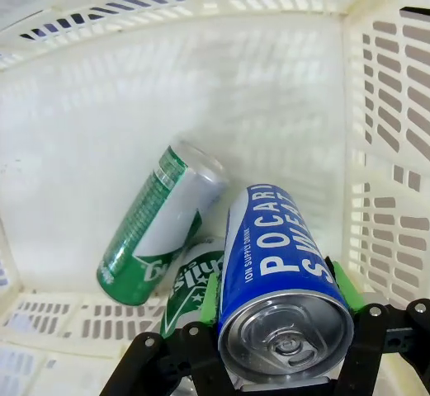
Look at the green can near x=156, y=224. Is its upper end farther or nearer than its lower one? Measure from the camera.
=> nearer
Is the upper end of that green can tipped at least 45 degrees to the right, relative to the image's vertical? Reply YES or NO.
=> NO
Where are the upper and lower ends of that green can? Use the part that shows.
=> x=202, y=151 and x=115, y=300
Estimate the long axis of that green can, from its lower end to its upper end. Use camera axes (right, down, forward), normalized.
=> (0.54, -0.81, -0.21)
